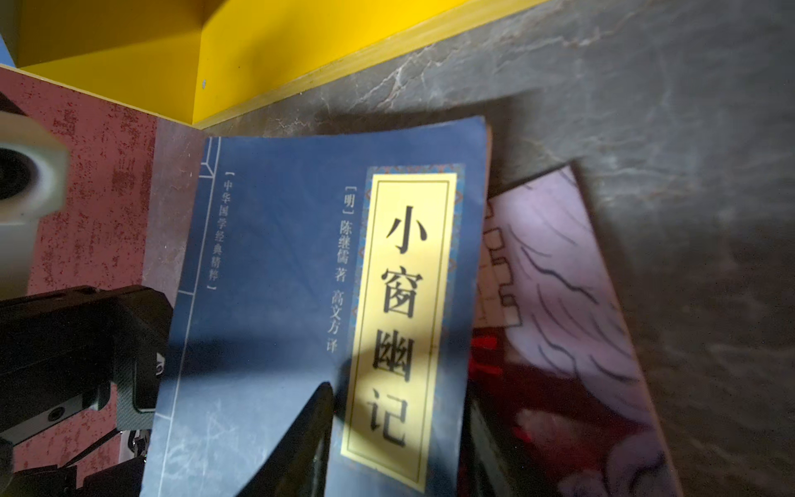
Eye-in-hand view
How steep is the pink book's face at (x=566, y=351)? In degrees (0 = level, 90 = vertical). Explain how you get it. Normal (right, down, forward): (-0.67, -0.07, -0.73)
Up: (-0.63, -0.06, -0.77)
Result: 3 degrees
